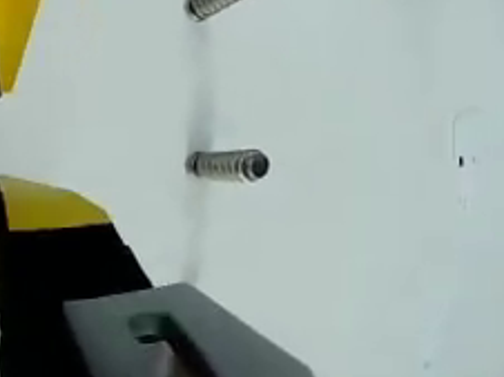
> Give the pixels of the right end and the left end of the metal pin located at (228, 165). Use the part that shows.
(269, 165) and (187, 165)
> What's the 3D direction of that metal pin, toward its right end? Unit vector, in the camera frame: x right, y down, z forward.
x=0.70, y=0.07, z=-0.71
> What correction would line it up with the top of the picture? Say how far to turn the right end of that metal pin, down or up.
0°
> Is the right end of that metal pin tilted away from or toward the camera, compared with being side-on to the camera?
toward
